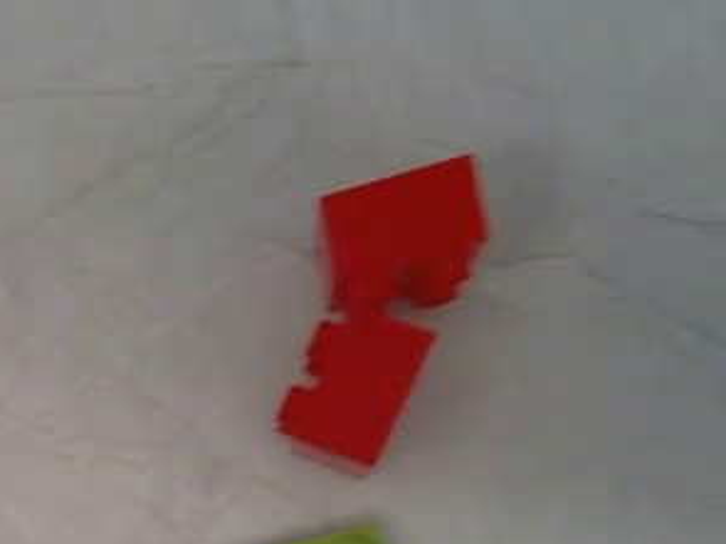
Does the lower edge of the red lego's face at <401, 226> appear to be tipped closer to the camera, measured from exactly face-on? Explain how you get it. Normal (right, down, forward): (0.06, -0.24, -0.97)
Result: yes
